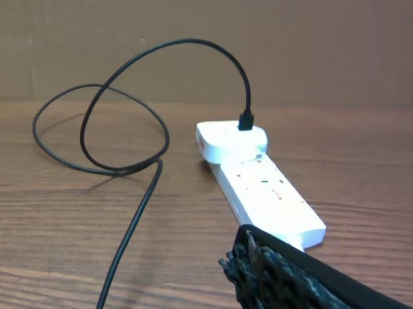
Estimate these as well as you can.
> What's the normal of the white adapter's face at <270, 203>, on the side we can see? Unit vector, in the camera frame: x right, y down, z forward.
x=0.14, y=-0.83, z=-0.54
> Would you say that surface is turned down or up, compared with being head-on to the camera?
Up
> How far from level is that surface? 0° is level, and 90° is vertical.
2°
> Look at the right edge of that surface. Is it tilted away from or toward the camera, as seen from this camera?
Away from the camera
